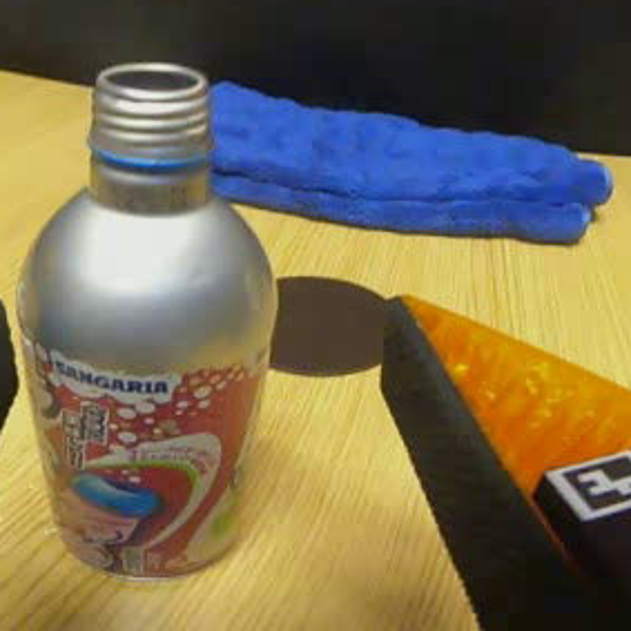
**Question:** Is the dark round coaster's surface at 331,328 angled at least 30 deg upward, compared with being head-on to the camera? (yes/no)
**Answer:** yes

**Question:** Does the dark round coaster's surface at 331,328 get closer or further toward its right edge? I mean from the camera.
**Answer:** further

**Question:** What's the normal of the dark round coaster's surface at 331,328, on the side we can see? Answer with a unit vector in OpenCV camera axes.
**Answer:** [0.10, -0.79, -0.61]

